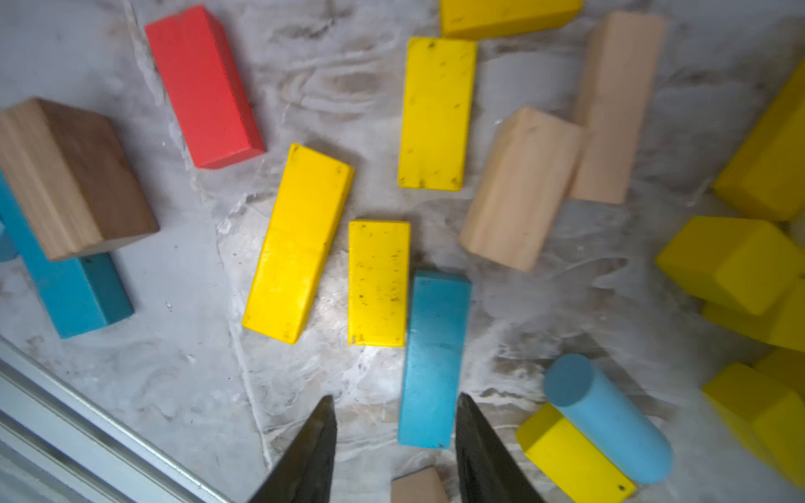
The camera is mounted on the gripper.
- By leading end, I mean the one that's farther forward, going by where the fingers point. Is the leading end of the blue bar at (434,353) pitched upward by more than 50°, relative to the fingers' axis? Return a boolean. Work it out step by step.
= Ends: upper (441,271); lower (425,451)
Axis, lower to upper (right, down, forward): x=0.07, y=-0.98, z=-0.17
Fingers: x=-0.01, y=-0.45, z=0.89
Result: true
